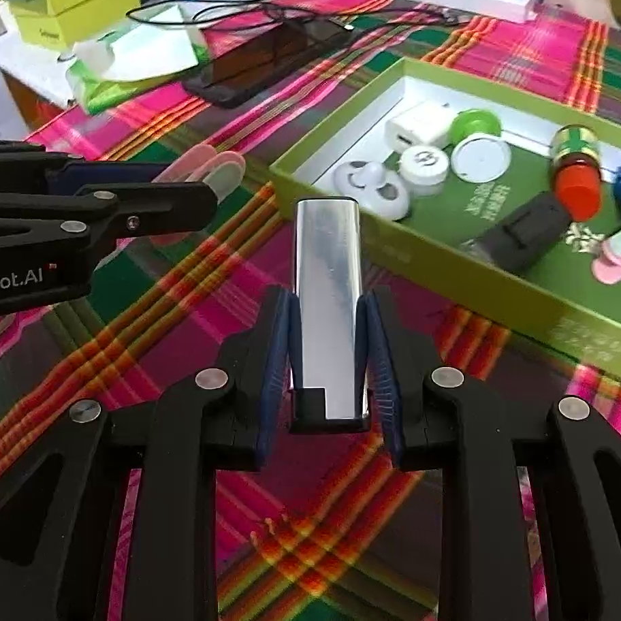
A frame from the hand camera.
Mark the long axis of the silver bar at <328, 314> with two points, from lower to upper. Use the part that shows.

<332, 430> and <324, 198>

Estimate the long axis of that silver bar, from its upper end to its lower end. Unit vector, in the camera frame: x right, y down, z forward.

(0.01, 0.93, -0.38)

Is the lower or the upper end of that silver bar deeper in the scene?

upper

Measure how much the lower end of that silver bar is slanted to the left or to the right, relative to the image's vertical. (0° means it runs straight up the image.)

right by 2 degrees

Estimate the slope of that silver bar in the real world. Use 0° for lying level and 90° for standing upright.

8 degrees

